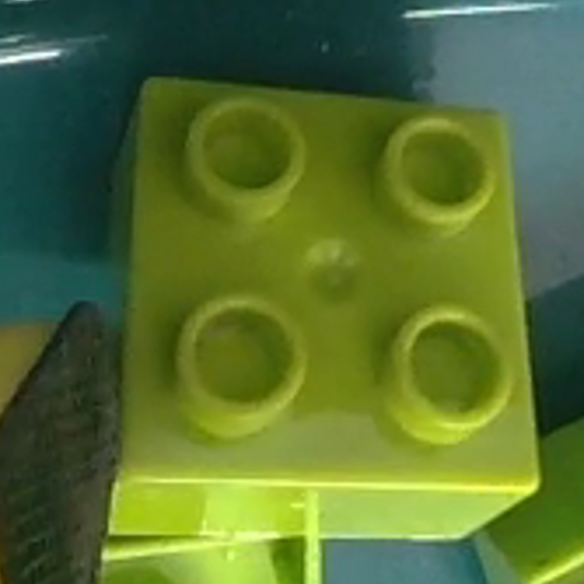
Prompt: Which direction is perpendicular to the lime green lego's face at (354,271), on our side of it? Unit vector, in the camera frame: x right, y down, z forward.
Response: (0.17, -0.12, -0.98)

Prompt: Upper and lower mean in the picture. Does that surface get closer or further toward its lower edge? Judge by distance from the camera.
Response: Closer

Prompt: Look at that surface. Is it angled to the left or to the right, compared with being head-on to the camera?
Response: To the right

